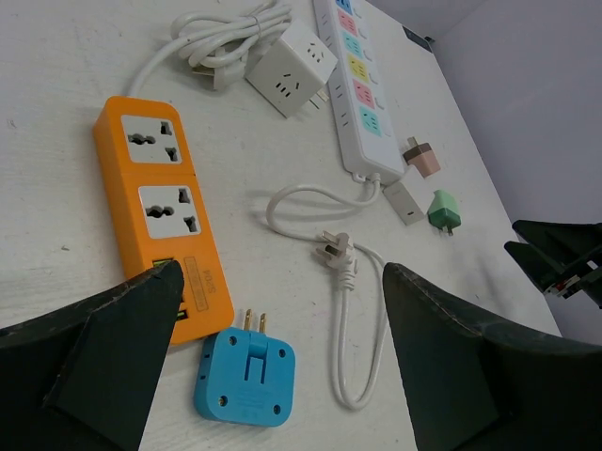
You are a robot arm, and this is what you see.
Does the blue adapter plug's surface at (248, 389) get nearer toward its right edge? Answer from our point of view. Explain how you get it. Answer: Normal (right, down, forward): x=0.63, y=-0.38, z=-0.67
Result: nope
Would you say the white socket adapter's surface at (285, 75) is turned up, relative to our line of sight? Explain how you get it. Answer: Normal (right, down, forward): x=-0.27, y=0.75, z=-0.61
Result: nope
